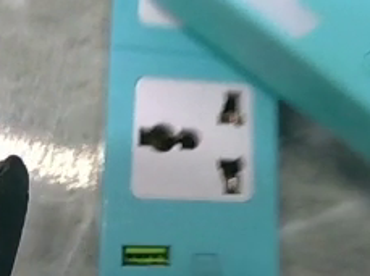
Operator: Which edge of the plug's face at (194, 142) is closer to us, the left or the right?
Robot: left
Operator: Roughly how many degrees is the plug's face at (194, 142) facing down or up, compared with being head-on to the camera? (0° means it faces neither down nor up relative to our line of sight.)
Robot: 9° up
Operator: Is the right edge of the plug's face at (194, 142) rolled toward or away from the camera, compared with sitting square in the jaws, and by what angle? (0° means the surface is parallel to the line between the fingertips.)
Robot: 14° away
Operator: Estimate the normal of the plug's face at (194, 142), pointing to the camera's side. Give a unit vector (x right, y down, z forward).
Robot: (0.17, -0.15, -0.97)
